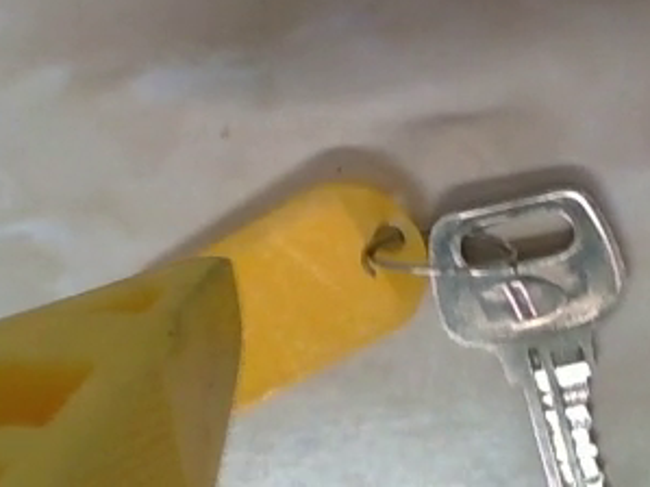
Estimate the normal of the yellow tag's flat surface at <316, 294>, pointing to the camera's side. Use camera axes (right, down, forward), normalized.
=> [-0.22, 0.41, -0.88]
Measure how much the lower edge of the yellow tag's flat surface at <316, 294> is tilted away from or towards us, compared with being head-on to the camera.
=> away from us by 28 degrees
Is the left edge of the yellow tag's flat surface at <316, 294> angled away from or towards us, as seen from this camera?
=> away from us
